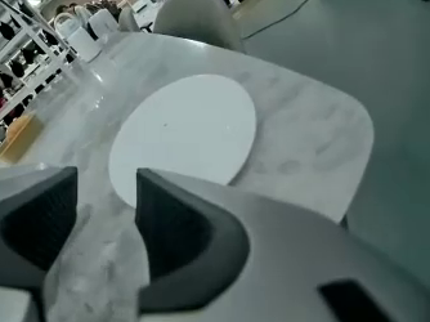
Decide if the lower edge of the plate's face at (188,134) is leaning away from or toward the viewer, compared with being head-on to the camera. Toward
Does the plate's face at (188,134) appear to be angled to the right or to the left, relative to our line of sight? Left
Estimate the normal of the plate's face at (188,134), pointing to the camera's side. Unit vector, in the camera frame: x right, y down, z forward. x=-0.32, y=-0.45, z=-0.84
